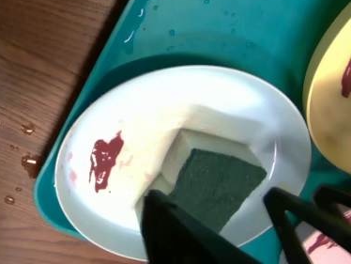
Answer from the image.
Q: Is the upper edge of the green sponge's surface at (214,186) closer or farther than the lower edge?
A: Closer.
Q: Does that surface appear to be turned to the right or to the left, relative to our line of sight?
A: To the right.
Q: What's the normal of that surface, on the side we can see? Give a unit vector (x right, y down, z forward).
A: [0.28, 0.47, -0.83]
